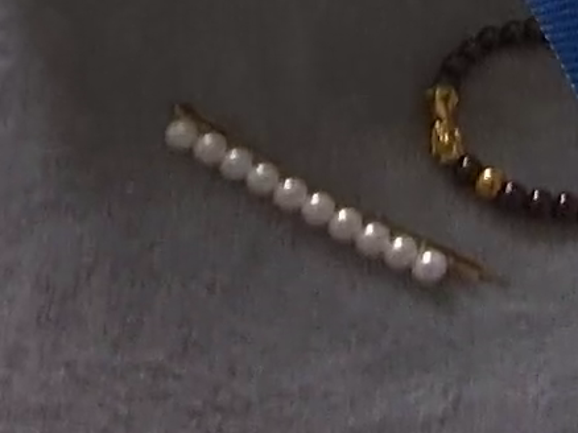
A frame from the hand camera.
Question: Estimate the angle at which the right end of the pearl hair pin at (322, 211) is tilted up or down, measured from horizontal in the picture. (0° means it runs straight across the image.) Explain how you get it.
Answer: Ends: right (485, 290); left (165, 119)
Result: 28° down

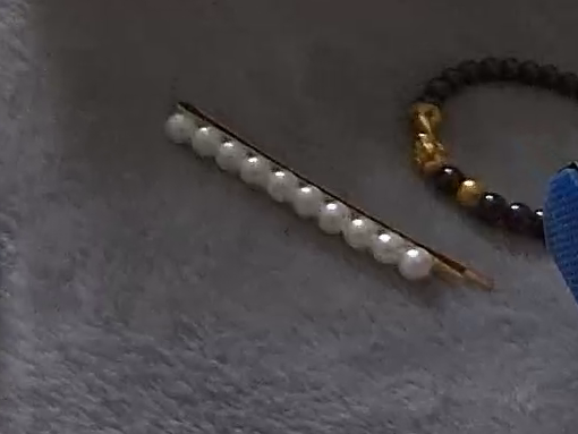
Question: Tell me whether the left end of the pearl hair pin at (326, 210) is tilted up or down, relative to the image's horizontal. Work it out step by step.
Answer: Ends: left (169, 114); right (486, 297)
Result: Up

